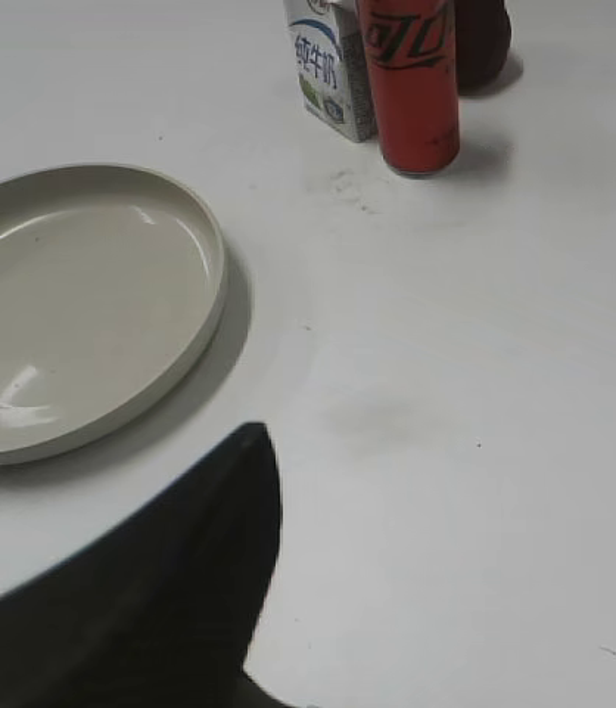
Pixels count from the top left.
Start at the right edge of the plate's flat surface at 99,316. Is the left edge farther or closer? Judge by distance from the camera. Farther
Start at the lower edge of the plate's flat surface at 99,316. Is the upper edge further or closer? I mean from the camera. Further
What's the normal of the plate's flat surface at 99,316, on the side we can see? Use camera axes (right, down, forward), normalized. [-0.23, -0.57, -0.79]
